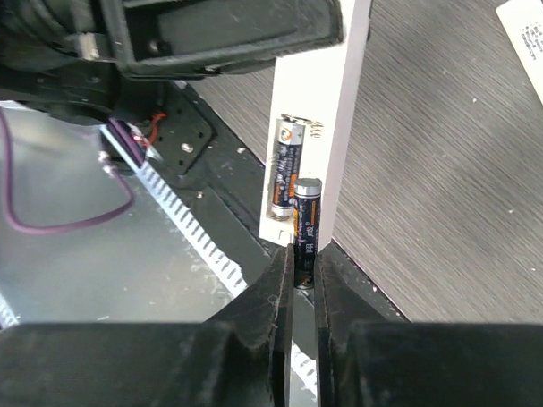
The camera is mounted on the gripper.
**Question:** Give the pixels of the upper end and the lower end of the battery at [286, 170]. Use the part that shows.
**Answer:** [292, 120] and [280, 219]

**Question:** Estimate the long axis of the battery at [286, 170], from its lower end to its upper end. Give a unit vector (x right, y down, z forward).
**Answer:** [0.10, -0.93, -0.35]

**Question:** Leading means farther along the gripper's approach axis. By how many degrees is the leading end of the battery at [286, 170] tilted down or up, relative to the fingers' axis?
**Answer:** up by 61 deg

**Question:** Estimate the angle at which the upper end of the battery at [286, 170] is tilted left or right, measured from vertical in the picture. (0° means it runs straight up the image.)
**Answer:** right by 7 deg

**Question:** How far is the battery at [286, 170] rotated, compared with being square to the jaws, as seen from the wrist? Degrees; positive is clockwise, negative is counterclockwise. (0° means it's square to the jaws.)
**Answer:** 9

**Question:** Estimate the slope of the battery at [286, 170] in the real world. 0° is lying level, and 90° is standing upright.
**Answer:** 12 deg

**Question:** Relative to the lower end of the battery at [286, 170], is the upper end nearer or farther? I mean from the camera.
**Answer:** nearer

